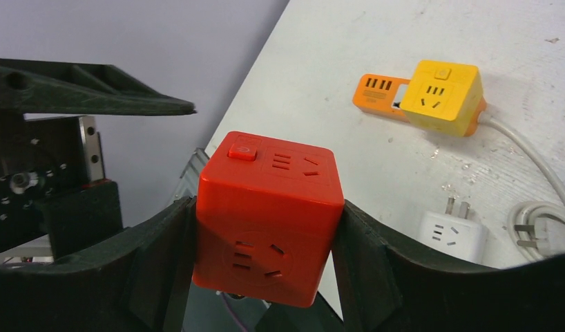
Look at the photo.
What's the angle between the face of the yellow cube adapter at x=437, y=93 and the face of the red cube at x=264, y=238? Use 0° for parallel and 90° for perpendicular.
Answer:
50°
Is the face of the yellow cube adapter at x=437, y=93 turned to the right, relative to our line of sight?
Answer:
no
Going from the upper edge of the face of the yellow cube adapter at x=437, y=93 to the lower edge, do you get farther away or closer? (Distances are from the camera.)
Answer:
closer
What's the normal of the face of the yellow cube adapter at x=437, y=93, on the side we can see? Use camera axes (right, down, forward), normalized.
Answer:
x=-0.60, y=-0.21, z=-0.77
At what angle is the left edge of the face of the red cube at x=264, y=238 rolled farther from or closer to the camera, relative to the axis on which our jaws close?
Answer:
4° farther from the camera
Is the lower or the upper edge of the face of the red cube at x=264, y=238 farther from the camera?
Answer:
the lower edge
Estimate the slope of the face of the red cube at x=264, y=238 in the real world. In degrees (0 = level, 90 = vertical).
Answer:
51°
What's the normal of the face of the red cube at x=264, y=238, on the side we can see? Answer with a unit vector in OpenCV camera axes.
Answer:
x=-0.03, y=0.39, z=-0.92
